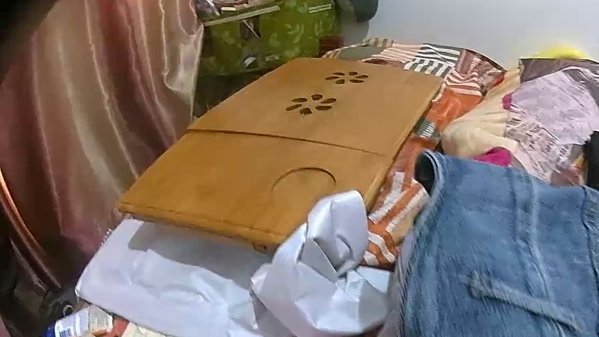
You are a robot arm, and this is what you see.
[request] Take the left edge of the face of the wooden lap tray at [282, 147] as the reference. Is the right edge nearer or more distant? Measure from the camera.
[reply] Nearer
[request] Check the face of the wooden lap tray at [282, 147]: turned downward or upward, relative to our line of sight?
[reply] Up
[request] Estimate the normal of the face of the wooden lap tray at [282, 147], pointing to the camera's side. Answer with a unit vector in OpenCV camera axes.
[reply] x=-0.10, y=-0.81, z=-0.58
